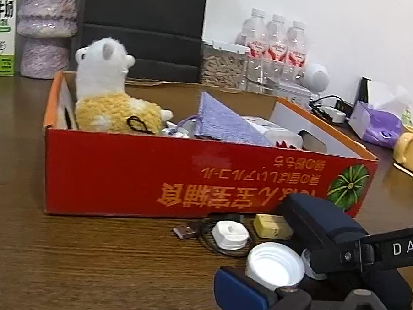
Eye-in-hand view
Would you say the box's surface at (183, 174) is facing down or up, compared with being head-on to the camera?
Down
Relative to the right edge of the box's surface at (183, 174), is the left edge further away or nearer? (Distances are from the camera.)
Nearer
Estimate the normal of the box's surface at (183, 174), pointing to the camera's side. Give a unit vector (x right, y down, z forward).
x=0.32, y=0.46, z=-0.83
